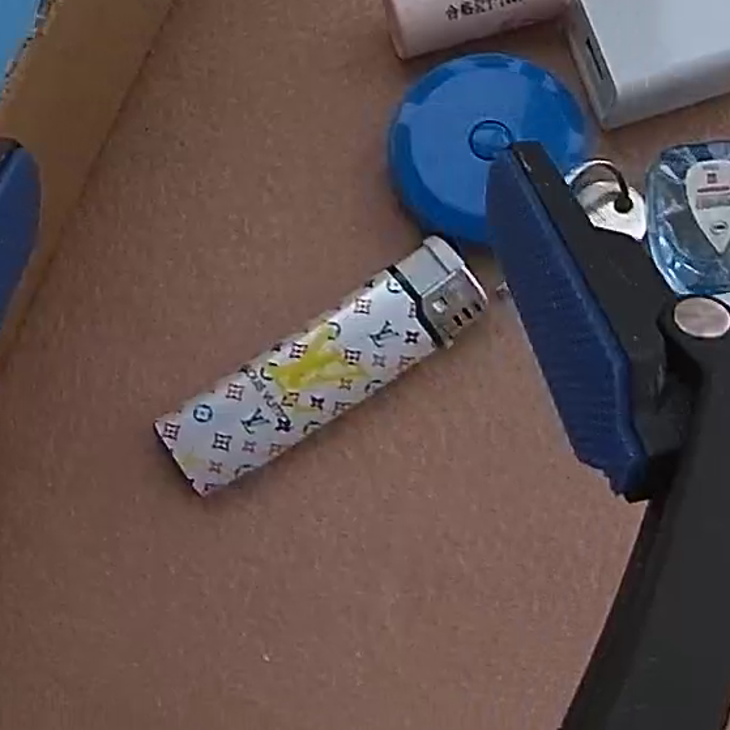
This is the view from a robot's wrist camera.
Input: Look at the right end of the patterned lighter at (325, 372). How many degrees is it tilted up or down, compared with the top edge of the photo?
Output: Up by 34 degrees.
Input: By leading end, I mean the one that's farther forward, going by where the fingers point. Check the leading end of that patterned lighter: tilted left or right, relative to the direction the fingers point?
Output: Right.
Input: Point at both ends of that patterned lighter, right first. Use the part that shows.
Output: (468, 266) and (175, 467)
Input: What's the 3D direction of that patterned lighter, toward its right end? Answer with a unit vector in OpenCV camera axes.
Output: (0.80, -0.60, 0.03)
